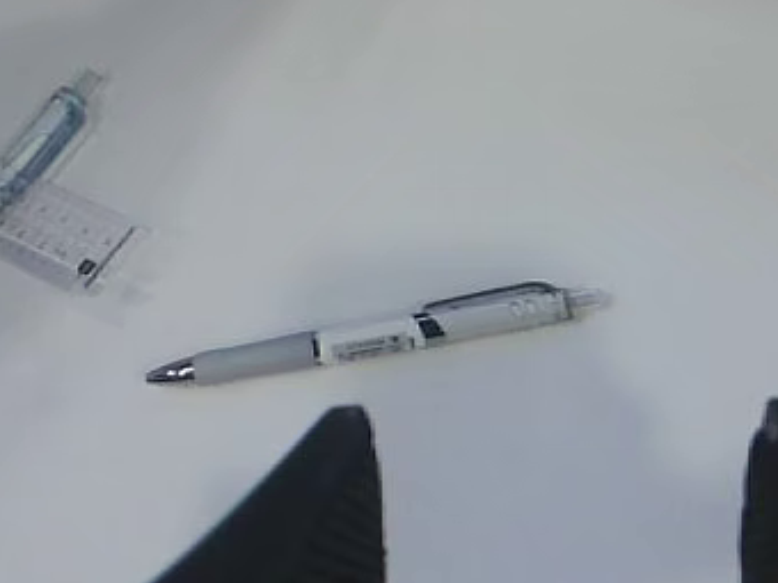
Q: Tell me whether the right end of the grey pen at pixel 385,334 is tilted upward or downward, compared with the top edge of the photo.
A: upward
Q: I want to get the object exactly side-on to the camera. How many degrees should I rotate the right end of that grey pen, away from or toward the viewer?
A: turn it away from the viewer by 5°
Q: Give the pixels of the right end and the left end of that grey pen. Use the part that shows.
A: 603,291 and 147,381
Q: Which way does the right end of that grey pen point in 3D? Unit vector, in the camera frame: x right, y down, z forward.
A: x=0.98, y=-0.19, z=-0.08
